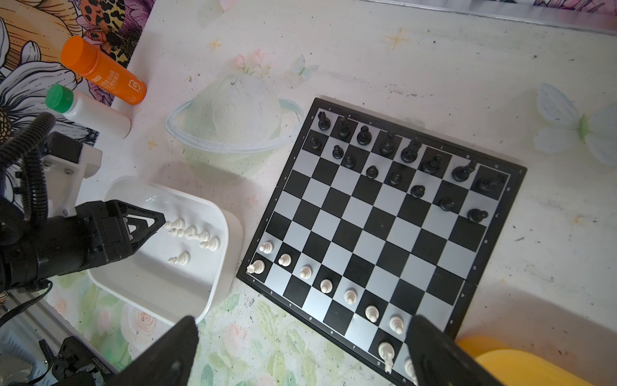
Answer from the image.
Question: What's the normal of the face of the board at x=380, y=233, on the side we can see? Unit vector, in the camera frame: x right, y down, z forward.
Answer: [-0.22, -0.18, -0.96]

